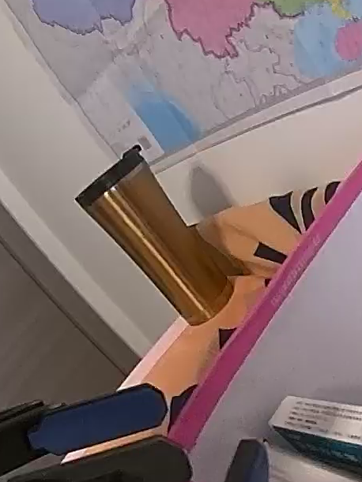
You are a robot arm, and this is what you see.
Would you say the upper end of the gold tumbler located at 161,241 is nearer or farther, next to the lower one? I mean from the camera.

Nearer.

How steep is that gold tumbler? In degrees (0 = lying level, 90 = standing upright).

86 deg.

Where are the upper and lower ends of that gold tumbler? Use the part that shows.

102,171 and 221,310

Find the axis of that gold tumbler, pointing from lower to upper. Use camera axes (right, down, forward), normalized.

(-0.62, -0.73, -0.29)

